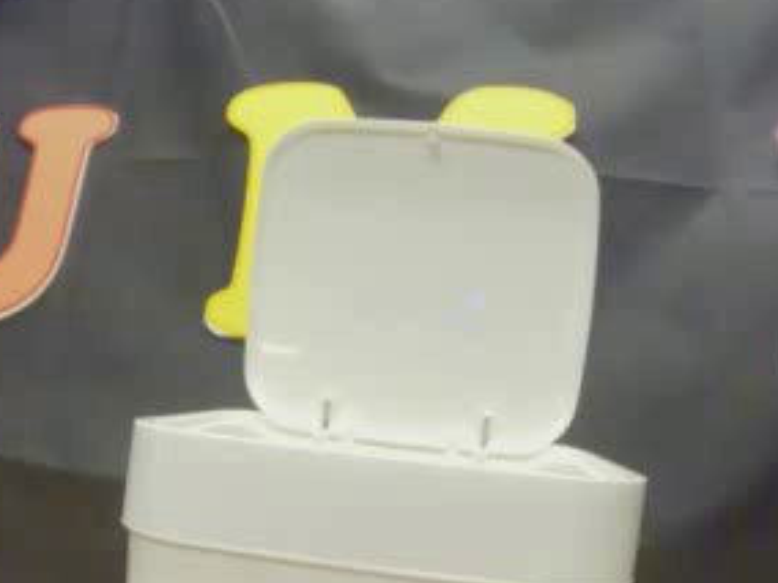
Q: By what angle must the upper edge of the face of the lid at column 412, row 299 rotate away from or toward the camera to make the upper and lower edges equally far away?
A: turn it toward the camera by 3 degrees
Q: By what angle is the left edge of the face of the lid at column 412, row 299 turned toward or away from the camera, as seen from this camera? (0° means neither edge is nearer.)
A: away by 4 degrees
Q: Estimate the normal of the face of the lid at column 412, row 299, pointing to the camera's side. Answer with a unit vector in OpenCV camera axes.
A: [-0.09, -0.07, -0.99]
